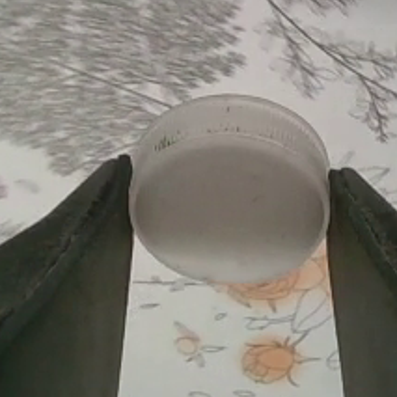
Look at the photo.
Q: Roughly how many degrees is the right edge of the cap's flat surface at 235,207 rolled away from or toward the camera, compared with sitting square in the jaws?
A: 0 degrees
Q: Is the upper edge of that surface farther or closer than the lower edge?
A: Closer
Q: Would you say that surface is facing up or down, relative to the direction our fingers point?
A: Up
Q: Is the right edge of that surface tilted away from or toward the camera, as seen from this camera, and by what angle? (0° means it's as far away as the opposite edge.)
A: 0 degrees
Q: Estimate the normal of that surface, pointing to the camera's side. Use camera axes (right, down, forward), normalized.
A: [-0.05, 0.63, -0.77]
